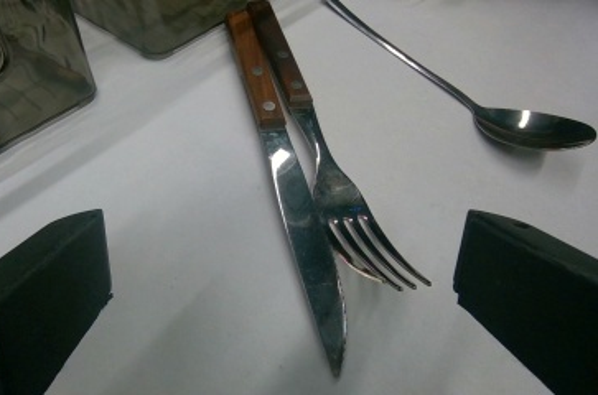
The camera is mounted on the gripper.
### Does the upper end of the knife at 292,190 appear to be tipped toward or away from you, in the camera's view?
away from me

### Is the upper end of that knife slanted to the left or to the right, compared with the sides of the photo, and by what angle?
17 degrees to the left

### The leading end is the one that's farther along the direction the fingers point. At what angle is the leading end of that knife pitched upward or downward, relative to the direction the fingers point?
41 degrees upward

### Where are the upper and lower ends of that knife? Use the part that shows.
236,11 and 348,373

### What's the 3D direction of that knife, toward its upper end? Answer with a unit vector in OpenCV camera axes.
[-0.26, -0.83, 0.48]

